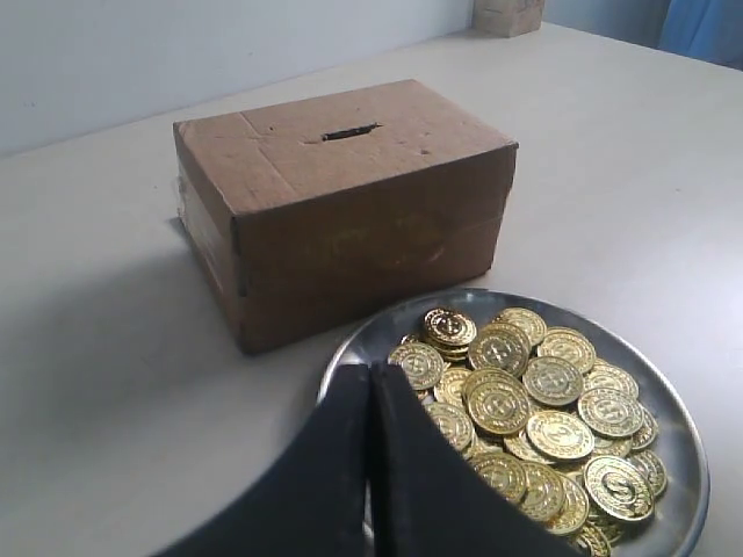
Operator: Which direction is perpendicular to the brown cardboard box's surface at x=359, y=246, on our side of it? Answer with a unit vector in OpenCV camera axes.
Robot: x=0.50, y=0.56, z=-0.66
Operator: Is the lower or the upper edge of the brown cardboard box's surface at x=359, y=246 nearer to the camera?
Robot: the upper edge
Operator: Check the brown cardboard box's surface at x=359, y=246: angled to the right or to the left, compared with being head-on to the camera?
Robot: to the right
